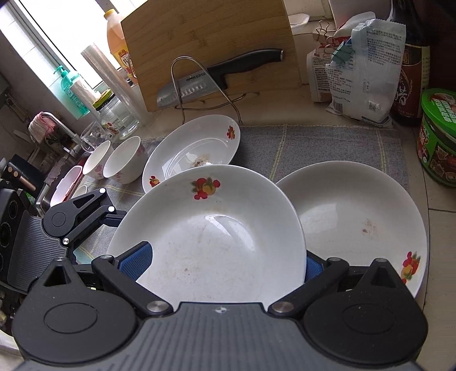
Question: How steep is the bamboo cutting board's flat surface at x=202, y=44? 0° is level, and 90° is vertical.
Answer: 67°

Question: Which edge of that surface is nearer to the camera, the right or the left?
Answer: Right

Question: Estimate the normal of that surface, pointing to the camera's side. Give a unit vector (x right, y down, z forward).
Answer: x=-0.49, y=0.53, z=-0.69

